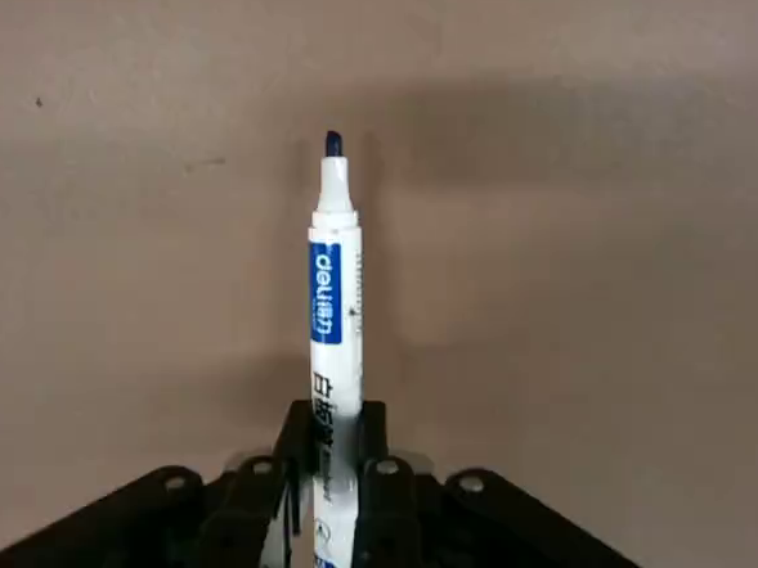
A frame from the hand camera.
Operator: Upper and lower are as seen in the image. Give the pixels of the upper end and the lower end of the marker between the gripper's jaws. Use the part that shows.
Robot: 335,131 and 335,567
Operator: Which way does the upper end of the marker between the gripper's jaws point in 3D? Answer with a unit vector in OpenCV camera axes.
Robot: x=0.01, y=-0.99, z=-0.16
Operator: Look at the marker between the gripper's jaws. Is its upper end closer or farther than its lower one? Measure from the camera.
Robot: Closer.
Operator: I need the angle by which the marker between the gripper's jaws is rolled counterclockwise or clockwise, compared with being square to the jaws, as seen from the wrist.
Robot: 1° CW.
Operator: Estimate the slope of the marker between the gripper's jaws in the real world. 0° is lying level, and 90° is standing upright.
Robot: 8°.
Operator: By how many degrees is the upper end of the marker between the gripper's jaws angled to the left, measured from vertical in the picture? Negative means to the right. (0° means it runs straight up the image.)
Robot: 0
